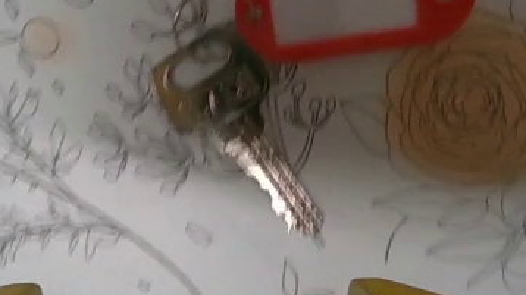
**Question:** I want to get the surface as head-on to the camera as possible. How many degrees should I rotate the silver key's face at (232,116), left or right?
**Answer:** turn it right by 3°

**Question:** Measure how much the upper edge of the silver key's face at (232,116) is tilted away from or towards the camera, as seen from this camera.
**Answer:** towards by 16°

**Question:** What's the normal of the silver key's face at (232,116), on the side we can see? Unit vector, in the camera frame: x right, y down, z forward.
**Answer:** x=0.00, y=0.32, z=-0.95

